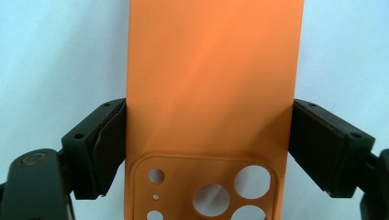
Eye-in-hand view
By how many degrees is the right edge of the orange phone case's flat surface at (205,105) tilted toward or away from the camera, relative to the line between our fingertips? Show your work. Normal (right, down, forward): x=0.02, y=0.08, z=-1.00
Line between the fingertips: x=1.00, y=0.01, z=0.00
Result: Away from the camera by 1°.
